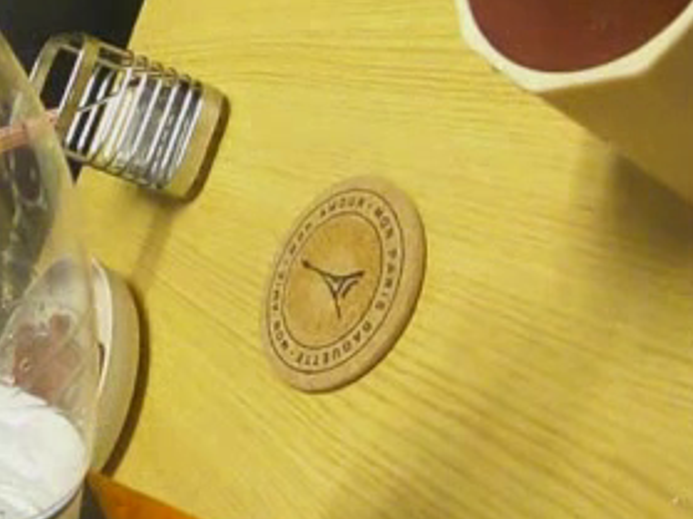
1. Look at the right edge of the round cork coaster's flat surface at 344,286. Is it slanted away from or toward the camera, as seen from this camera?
toward
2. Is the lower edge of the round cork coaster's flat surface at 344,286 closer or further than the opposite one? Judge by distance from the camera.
closer
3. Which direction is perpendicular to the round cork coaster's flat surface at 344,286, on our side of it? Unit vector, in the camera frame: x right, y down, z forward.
[-0.69, -0.33, -0.65]
